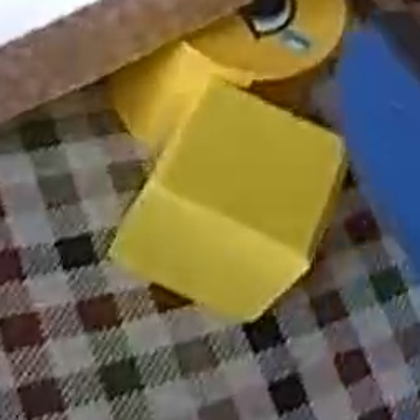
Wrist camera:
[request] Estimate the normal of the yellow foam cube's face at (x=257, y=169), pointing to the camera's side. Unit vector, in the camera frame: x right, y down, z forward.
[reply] x=0.31, y=-0.42, z=-0.85
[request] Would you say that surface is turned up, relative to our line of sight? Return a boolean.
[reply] true
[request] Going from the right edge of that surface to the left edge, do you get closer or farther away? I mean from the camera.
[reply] closer
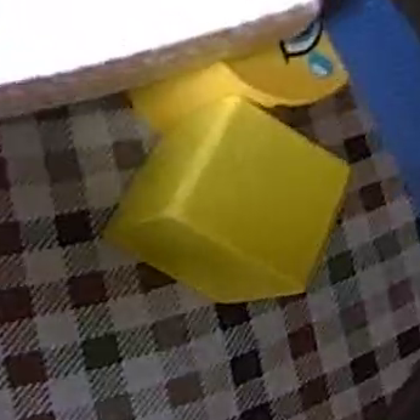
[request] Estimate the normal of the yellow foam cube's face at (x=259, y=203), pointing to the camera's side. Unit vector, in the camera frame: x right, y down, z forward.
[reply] x=0.48, y=-0.14, z=-0.87
